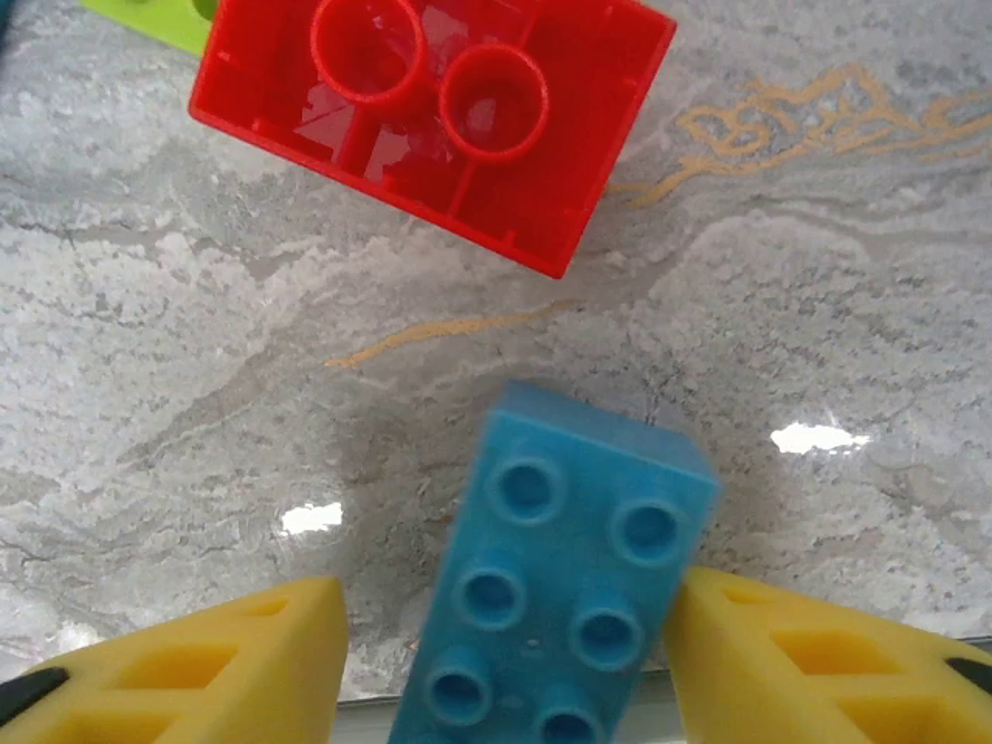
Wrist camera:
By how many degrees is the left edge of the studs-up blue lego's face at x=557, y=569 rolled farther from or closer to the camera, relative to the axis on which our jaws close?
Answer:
Farther by 6°.
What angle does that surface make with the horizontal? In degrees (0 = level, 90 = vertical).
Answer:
3°.
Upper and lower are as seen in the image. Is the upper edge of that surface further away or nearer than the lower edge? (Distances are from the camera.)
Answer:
Nearer.
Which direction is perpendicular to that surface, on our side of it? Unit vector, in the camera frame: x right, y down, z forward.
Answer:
[-0.11, 0.23, -0.97]
